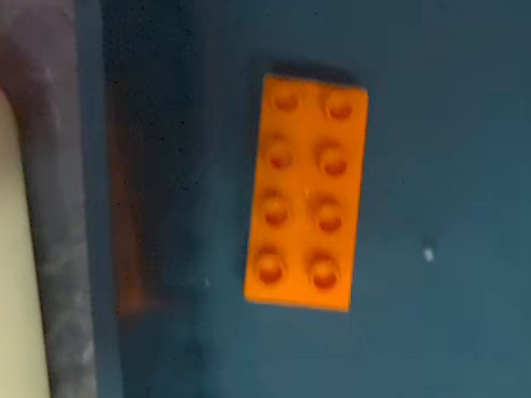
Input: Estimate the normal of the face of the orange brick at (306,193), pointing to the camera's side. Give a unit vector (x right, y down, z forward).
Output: x=-0.07, y=-0.13, z=-0.99
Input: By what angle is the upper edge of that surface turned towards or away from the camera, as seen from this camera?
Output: 8° away
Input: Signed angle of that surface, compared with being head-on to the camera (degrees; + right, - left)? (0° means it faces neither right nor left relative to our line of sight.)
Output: -1
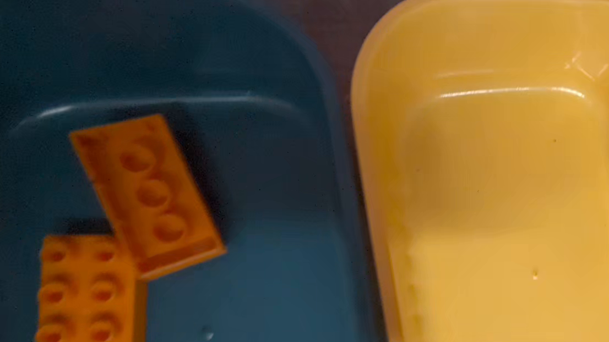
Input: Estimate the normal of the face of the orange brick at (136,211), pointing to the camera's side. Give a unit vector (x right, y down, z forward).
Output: x=-0.12, y=-0.31, z=-0.94
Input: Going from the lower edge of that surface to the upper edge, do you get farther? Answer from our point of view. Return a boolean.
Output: True
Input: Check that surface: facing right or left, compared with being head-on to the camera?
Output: Left
